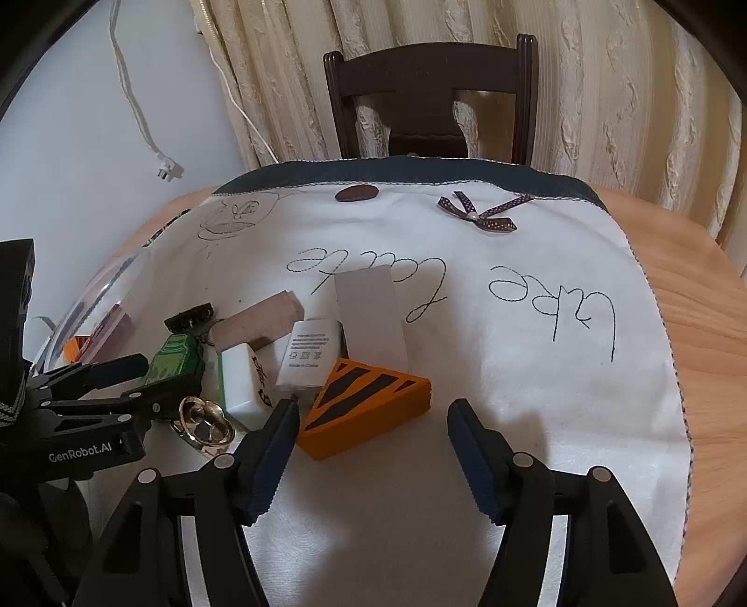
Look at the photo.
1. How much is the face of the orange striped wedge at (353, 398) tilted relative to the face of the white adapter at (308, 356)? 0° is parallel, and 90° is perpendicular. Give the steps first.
Normal (right, down, forward): x=-0.22, y=-0.71, z=-0.67
Other normal: x=-0.11, y=-0.71, z=-0.69
Result: 6°
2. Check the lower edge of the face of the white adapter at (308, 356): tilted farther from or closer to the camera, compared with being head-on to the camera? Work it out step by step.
Normal (right, down, forward): x=-0.11, y=-0.71, z=-0.69
Result: closer to the camera
